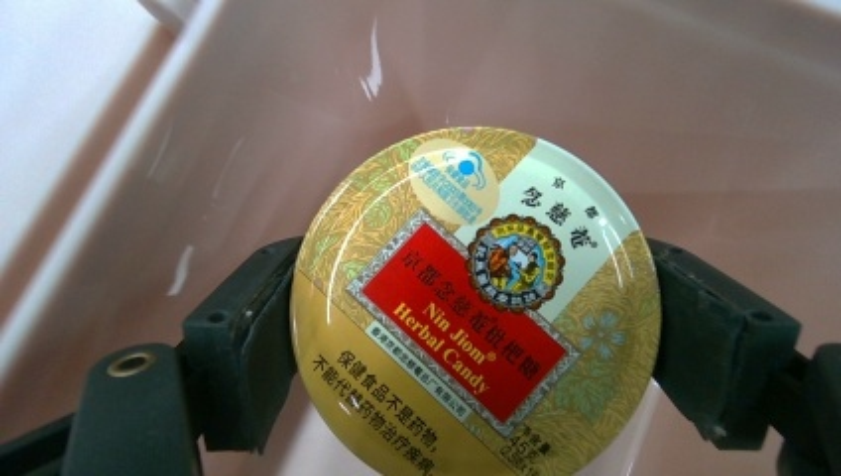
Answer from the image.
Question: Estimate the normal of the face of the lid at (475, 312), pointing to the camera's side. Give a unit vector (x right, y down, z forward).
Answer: [-0.04, -0.03, -1.00]

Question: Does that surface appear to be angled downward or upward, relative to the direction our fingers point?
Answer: upward

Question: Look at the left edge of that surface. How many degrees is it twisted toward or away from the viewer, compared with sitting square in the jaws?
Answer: 2 degrees away from the viewer

